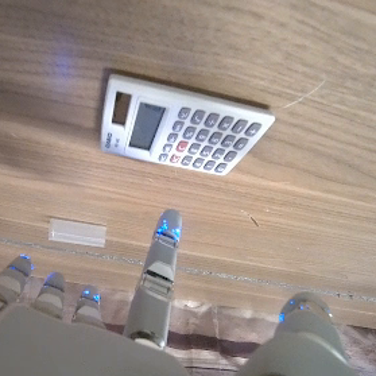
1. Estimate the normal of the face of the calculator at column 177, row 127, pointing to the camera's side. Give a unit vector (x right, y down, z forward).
[-0.03, 0.84, -0.54]
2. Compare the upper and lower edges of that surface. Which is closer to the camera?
upper
